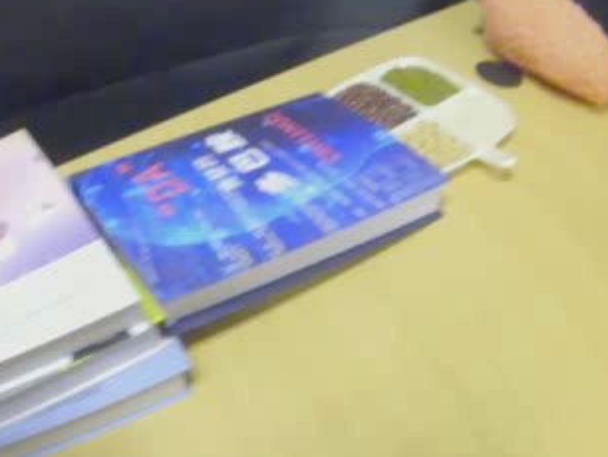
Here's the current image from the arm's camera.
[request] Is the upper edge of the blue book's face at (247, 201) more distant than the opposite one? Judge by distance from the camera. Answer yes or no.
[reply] yes
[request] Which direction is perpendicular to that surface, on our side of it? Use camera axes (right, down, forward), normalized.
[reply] (0.08, -0.76, -0.65)
